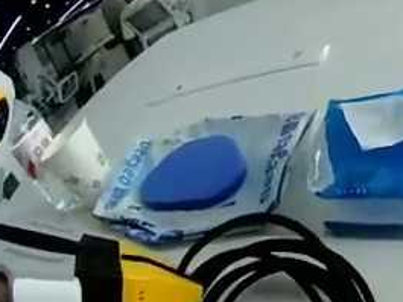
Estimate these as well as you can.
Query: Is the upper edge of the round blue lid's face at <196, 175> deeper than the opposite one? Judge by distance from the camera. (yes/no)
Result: yes
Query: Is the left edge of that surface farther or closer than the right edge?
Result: farther
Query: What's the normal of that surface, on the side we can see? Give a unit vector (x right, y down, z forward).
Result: x=-0.49, y=-0.72, z=-0.50
